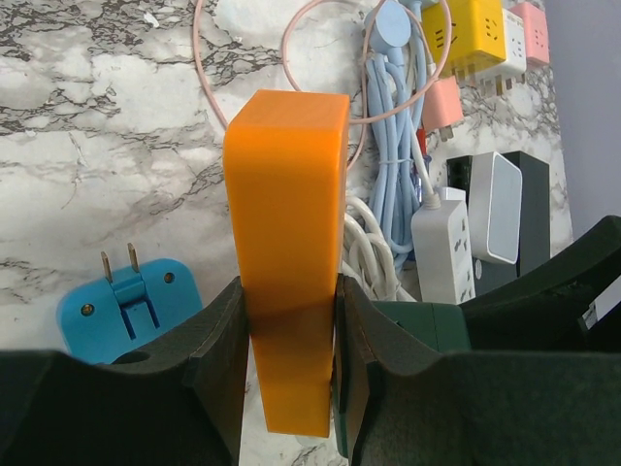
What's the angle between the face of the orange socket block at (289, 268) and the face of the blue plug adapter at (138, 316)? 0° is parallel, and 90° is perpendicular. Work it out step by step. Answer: Normal (right, down, forward): (-0.05, 0.60, -0.80)
Other normal: (0.62, -0.05, -0.78)
Result: 55 degrees.
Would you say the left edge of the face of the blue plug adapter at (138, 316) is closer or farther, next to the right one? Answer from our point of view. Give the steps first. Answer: Normal (right, down, forward): (0.62, -0.05, -0.78)
Result: Closer.
